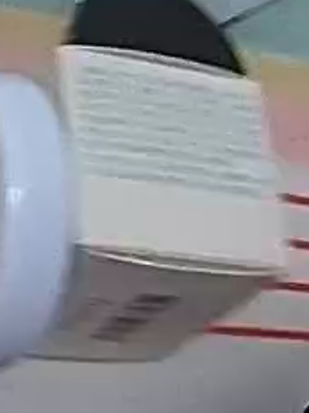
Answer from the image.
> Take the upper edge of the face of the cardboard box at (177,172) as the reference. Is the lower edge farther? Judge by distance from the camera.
No
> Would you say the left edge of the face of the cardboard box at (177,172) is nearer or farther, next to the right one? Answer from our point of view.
Nearer
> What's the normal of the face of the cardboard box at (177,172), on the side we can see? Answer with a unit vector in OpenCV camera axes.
[0.51, -0.40, -0.76]
